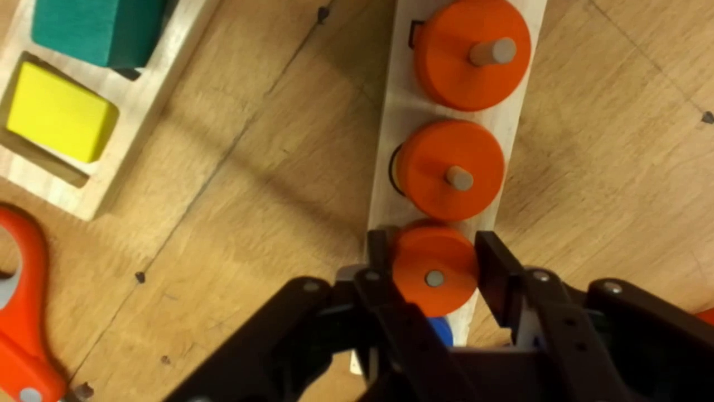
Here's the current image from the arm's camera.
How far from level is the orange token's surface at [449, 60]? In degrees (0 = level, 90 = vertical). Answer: 4°
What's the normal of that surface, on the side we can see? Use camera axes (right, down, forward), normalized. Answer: [-0.02, 0.37, -0.93]
